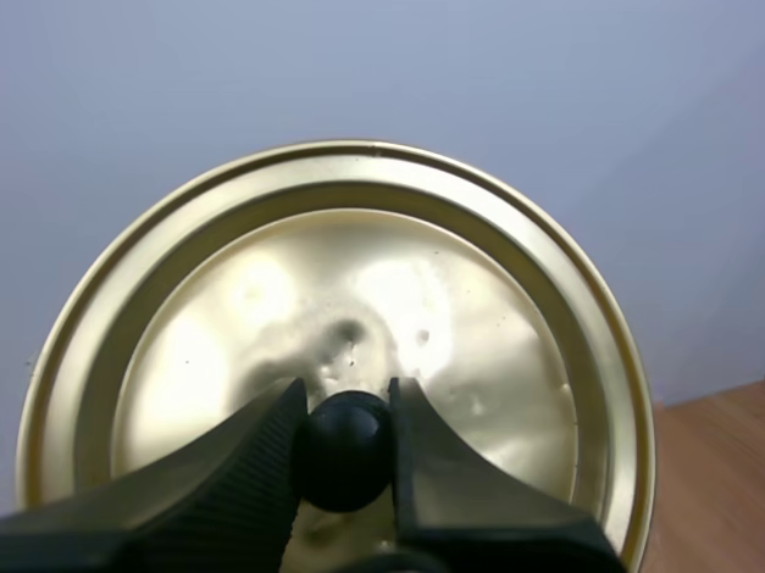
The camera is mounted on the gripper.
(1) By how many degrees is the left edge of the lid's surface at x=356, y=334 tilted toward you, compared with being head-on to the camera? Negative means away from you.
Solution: 0
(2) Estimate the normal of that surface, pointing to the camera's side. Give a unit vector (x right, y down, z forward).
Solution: (0.05, -0.18, -0.98)
